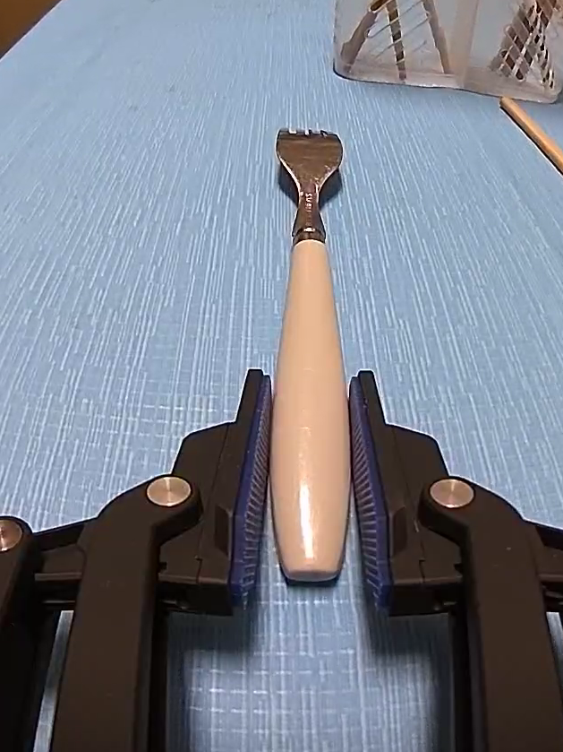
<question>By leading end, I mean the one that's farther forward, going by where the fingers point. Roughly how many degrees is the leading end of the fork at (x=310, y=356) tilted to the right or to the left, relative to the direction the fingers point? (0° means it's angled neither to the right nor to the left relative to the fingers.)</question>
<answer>0°</answer>
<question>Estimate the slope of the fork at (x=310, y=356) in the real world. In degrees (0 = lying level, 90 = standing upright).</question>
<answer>3°</answer>
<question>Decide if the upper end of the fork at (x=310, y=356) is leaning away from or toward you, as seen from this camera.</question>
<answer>Away from me</answer>
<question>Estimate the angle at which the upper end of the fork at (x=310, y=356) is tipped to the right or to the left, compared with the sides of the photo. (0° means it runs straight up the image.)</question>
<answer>1° to the left</answer>
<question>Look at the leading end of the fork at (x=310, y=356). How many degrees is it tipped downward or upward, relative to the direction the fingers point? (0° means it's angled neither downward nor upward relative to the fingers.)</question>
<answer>21° upward</answer>
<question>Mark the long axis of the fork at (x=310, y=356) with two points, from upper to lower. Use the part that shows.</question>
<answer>(x=307, y=129) and (x=313, y=580)</answer>
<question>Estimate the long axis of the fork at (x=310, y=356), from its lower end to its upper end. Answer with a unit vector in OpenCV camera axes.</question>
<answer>x=0.03, y=-0.76, z=0.65</answer>
